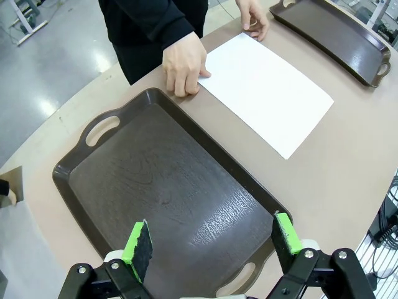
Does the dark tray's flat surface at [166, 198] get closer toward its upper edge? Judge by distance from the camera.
no
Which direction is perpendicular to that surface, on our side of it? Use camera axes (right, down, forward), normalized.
x=-0.02, y=-0.36, z=-0.93
